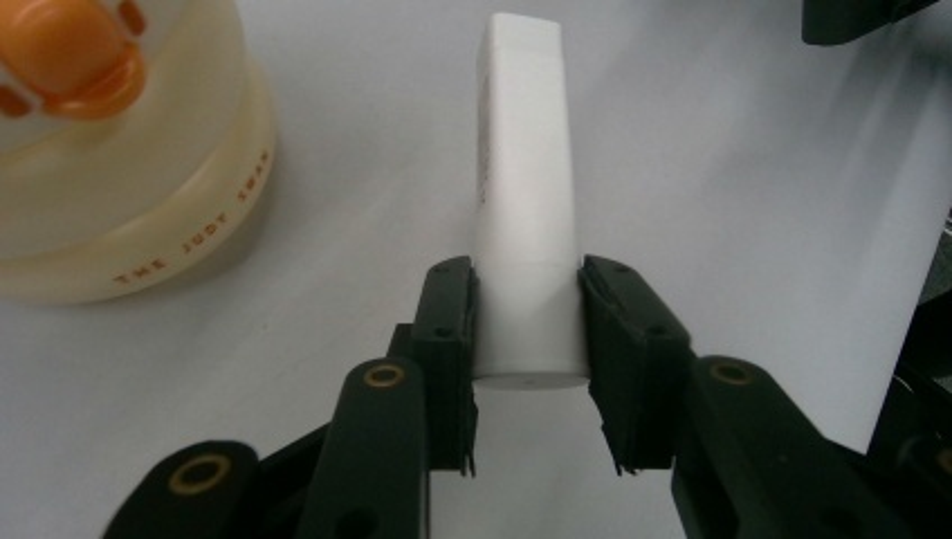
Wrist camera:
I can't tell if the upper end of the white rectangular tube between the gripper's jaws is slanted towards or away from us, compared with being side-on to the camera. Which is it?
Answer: Away from us
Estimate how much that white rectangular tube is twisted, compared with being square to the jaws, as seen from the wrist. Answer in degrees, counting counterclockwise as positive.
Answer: 1
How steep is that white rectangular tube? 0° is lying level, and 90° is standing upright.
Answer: 0 degrees
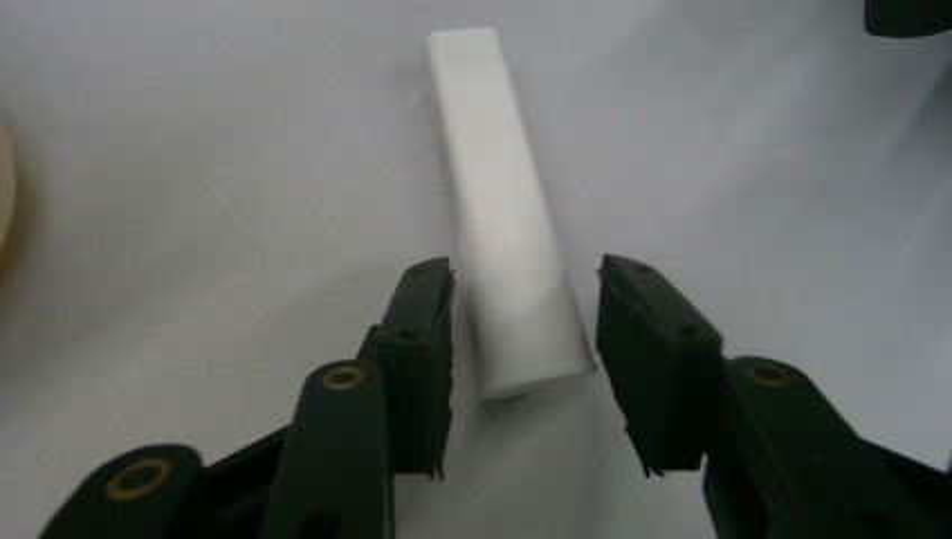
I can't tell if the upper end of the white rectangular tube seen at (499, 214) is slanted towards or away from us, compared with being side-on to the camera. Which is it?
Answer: Away from us
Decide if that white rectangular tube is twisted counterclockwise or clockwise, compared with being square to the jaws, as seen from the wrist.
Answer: Counterclockwise
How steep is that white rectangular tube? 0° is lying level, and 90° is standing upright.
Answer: 1 degree
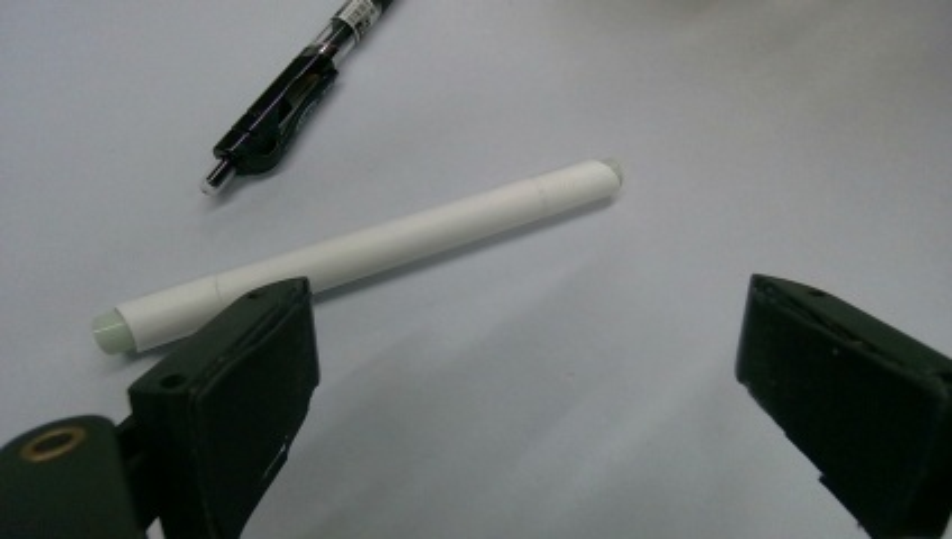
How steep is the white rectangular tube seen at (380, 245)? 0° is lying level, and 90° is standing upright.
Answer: 0 degrees
